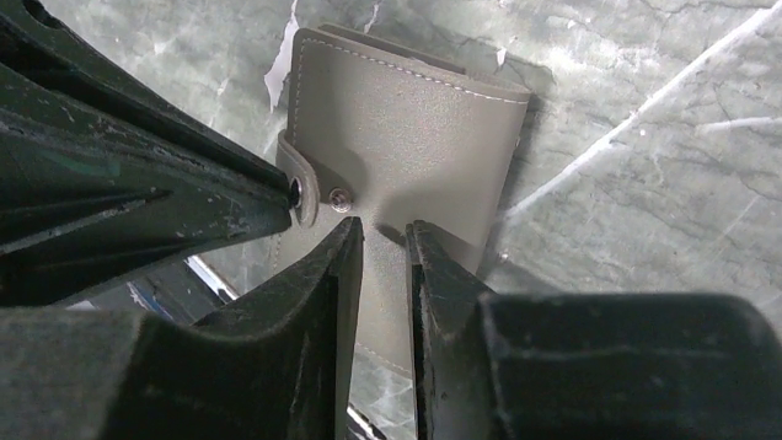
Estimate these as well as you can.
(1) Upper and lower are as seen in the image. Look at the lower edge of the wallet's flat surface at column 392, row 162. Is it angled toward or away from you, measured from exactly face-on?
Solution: away
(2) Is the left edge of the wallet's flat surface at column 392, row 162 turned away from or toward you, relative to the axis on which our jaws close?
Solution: away
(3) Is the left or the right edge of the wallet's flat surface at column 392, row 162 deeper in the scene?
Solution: the left edge
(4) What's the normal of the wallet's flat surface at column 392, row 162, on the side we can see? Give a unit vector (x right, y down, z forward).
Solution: x=-0.43, y=0.40, z=-0.81
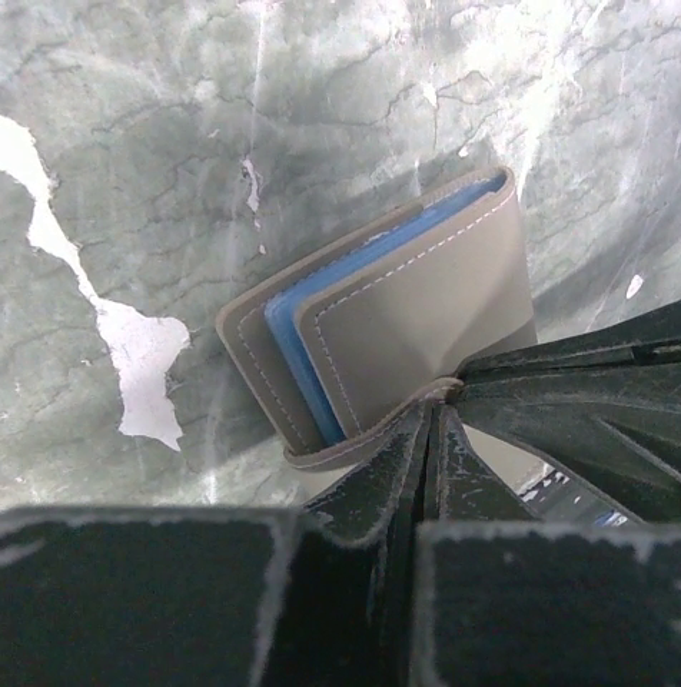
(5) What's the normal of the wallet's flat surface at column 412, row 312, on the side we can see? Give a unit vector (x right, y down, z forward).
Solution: x=0.45, y=0.38, z=-0.81
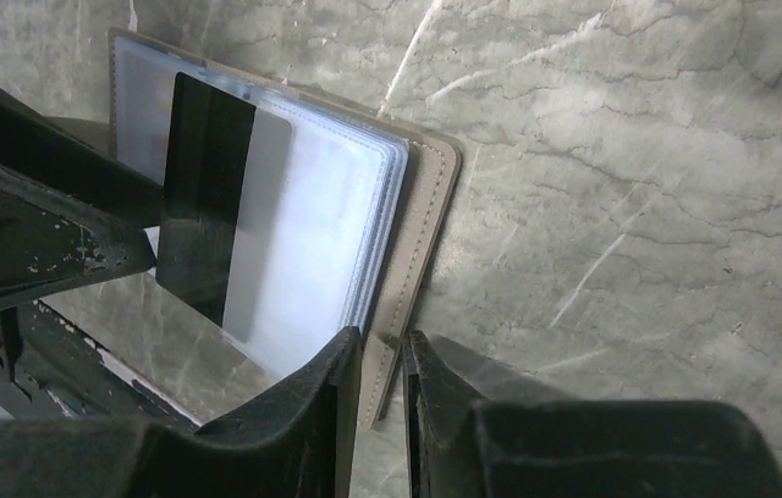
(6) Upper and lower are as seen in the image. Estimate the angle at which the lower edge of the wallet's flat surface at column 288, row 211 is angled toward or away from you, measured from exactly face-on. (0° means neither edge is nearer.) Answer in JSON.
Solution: {"direction": "away", "degrees": 12}
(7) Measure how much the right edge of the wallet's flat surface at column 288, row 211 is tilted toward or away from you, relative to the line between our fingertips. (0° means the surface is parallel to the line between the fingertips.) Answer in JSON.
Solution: {"direction": "toward", "degrees": 32}
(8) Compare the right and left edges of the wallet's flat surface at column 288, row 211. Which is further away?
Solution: the left edge
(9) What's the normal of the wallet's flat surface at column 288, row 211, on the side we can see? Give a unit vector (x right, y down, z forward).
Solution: x=-0.55, y=0.20, z=-0.81
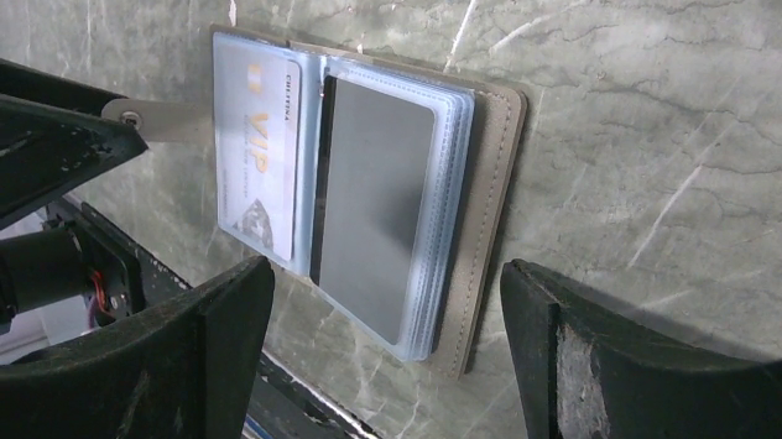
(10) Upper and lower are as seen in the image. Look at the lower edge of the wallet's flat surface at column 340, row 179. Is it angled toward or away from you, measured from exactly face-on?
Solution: away
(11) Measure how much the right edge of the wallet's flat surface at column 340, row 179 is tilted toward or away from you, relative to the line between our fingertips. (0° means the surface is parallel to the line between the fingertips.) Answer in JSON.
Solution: {"direction": "toward", "degrees": 42}
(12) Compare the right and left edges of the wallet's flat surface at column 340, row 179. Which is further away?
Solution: the left edge
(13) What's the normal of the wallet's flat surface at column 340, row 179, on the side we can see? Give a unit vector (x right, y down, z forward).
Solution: x=-0.69, y=0.22, z=-0.69
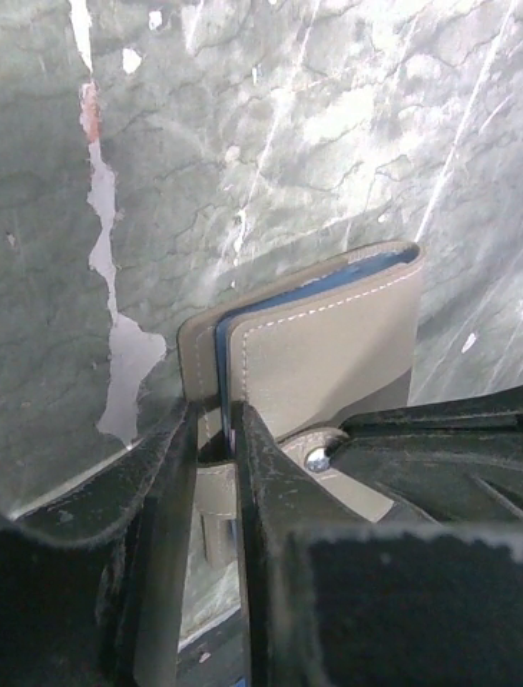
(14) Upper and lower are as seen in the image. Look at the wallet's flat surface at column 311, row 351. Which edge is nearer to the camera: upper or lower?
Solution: the upper edge
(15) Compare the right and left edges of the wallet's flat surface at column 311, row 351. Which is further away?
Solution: the right edge
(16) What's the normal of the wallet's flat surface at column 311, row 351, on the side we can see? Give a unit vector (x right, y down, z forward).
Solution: x=0.51, y=0.41, z=-0.76
